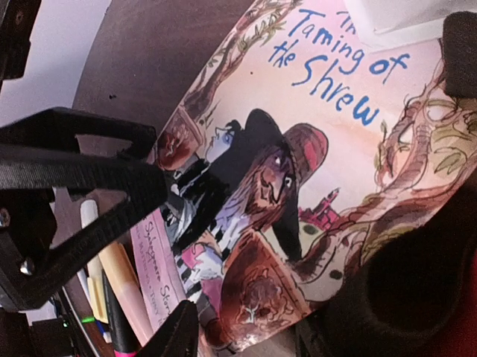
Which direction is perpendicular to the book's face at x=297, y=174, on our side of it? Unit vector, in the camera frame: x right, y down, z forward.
(-0.66, -0.21, -0.72)
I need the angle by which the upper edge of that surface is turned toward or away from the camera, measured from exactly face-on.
14 degrees away
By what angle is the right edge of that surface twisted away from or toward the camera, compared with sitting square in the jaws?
39 degrees toward
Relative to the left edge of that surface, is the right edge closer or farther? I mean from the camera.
Closer
